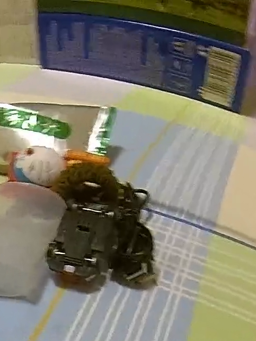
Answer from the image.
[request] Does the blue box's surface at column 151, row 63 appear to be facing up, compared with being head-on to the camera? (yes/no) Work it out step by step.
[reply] Normal (right, down, forward): x=-0.32, y=0.42, z=-0.85
Result: no
